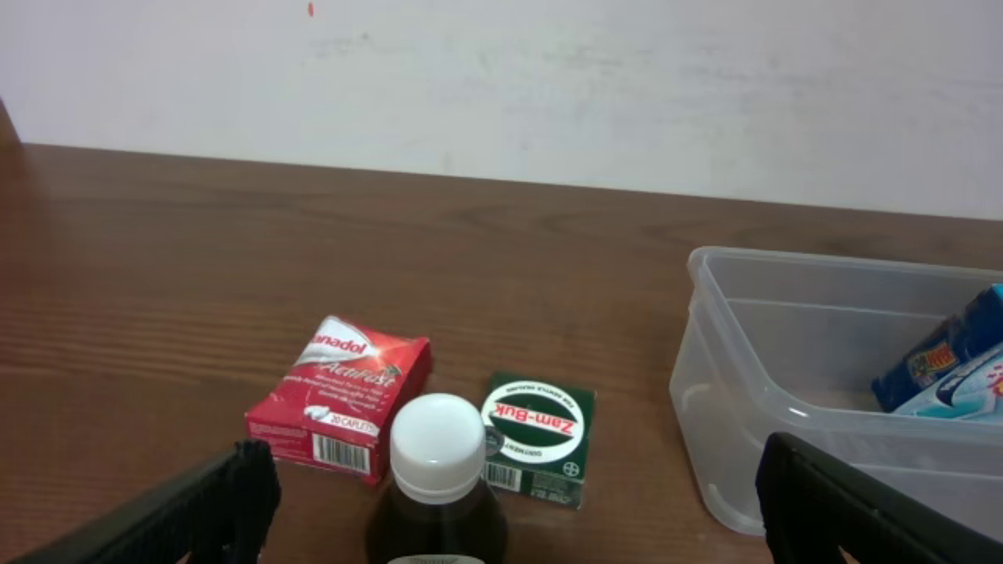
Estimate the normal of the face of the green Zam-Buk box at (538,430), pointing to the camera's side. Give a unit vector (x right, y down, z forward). [0.08, -0.80, -0.60]
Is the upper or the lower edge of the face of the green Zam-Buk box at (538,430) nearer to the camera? lower
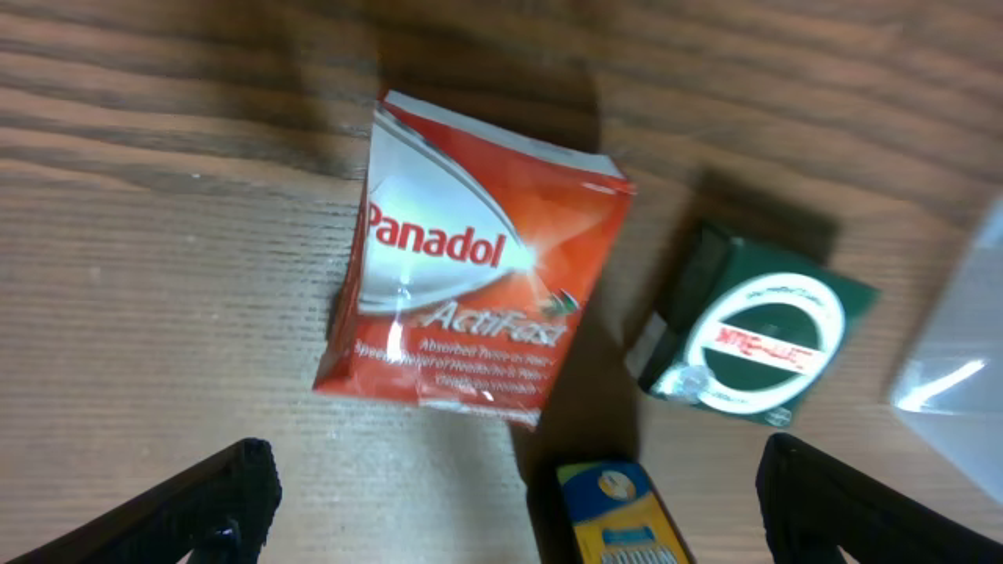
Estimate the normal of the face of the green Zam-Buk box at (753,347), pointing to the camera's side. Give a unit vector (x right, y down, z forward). [0.13, 0.41, -0.90]
